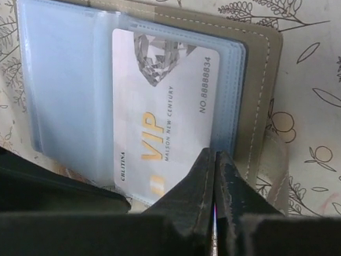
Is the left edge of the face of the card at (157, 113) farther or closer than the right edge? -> farther
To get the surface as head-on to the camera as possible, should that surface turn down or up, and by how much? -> turn it up by 20°
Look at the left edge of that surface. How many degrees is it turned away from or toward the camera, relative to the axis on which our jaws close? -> away by 26°
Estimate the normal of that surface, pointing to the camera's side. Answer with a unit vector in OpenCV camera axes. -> [-0.55, 0.31, -0.77]
